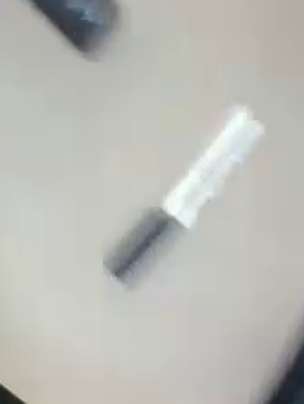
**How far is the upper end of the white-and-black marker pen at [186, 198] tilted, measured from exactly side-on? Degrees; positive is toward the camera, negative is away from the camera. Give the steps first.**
Ends: upper [254, 116]; lower [112, 275]
Axis, lower to upper (right, down, forward): x=0.69, y=-0.68, z=0.25
Result: -17

